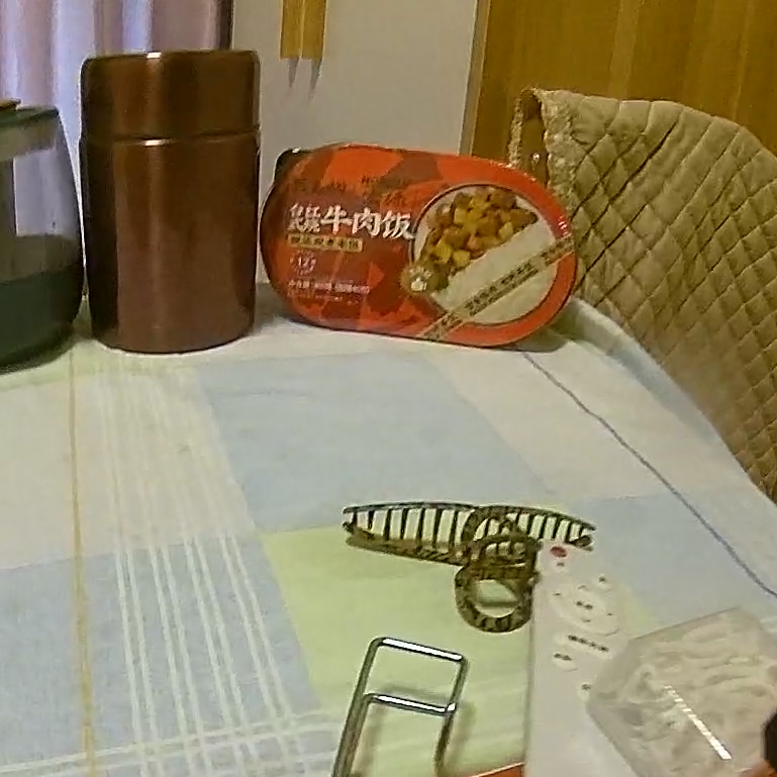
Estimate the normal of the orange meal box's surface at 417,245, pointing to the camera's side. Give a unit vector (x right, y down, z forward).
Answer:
[-0.02, 0.16, -0.99]
